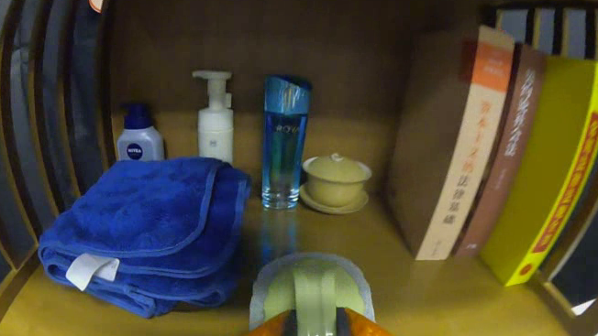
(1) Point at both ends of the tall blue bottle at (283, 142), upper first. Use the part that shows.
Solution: (287, 76) and (280, 208)
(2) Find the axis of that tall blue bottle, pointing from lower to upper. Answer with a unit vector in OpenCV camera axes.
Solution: x=0.06, y=-0.91, z=-0.42
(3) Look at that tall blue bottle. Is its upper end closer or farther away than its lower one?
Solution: Closer.
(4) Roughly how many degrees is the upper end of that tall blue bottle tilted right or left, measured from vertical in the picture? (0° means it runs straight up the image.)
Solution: Right by 3 degrees.
